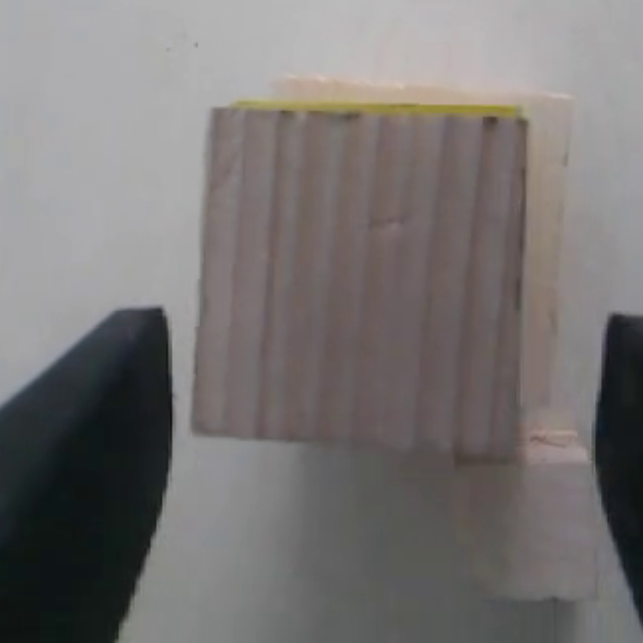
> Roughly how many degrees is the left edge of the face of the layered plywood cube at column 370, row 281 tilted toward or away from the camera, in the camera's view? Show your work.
Normal (right, down, forward): (-0.17, 0.14, -0.98)
Result: 7° away
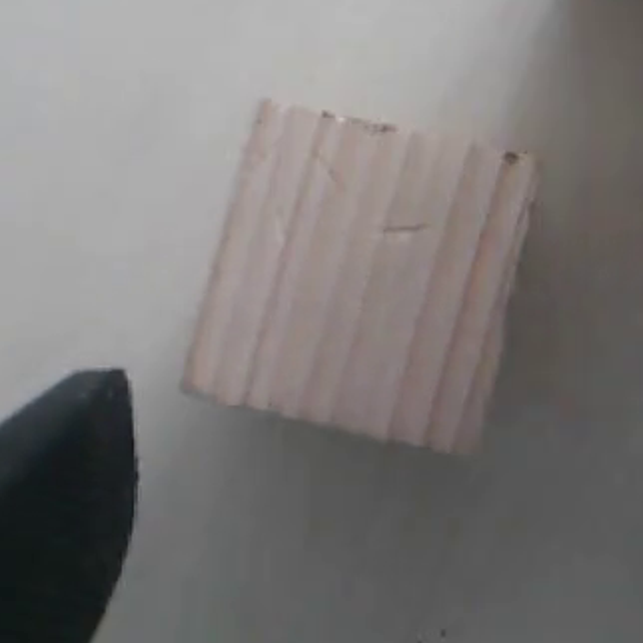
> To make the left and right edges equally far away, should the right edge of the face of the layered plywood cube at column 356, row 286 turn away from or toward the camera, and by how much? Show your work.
Normal (right, down, forward): (-0.12, -0.01, -0.99)
Result: turn it 5° away from the camera
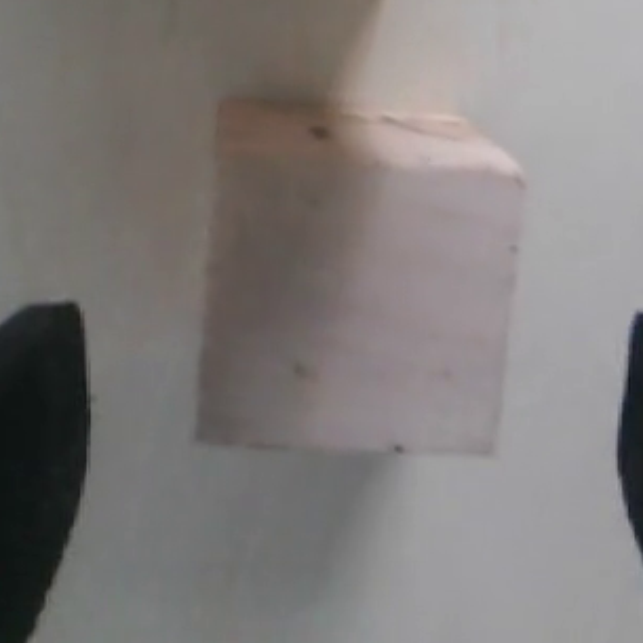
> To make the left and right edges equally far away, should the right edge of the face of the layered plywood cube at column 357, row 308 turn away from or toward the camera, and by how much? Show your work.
Normal (right, down, forward): (0.07, 0.31, -0.95)
Result: turn it 6° toward the camera
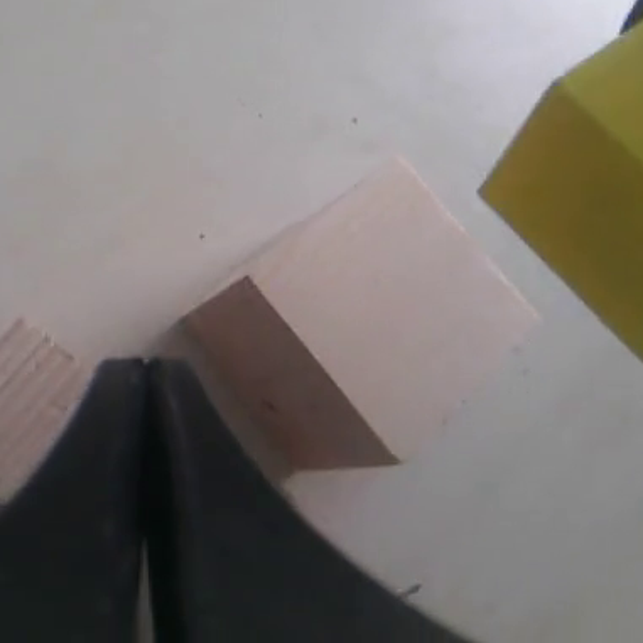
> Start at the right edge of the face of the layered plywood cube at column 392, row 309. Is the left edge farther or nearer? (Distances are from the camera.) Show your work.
Normal (right, down, forward): (0.40, -0.20, -0.89)
Result: nearer
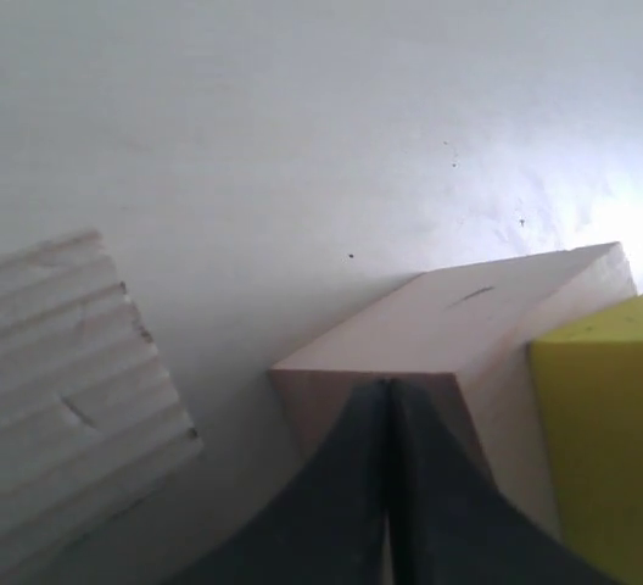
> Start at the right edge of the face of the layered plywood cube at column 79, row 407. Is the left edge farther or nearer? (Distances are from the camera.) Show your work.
Normal (right, down, forward): (0.57, -0.08, -0.82)
Result: nearer
